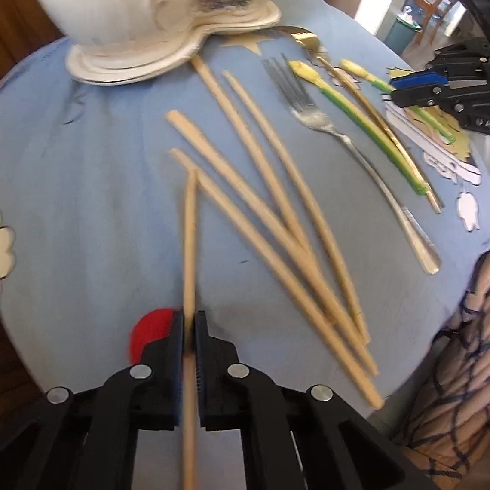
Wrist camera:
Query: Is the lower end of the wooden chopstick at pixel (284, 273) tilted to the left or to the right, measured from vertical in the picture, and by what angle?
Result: To the right by 38°
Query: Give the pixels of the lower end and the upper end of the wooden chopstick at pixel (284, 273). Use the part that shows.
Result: (378, 409) and (173, 147)
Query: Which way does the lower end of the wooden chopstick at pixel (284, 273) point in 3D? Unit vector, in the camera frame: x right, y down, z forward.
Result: x=0.64, y=0.77, z=-0.06
